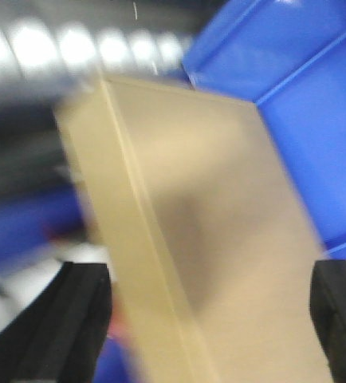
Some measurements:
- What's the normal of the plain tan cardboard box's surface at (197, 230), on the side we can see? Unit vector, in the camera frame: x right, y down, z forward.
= x=0.64, y=-0.33, z=-0.69
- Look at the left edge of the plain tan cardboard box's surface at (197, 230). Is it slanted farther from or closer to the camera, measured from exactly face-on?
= closer
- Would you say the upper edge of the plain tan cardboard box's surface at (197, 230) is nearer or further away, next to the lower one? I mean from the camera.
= further away
